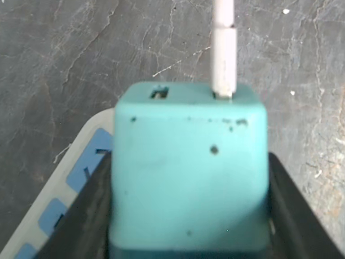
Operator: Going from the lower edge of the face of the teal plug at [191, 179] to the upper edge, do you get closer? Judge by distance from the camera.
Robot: Yes
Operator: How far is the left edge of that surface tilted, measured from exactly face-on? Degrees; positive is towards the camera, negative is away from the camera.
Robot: 0
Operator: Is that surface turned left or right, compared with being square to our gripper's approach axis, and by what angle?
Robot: 1° left
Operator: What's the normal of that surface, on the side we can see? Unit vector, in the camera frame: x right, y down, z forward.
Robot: [-0.06, 0.31, -0.95]
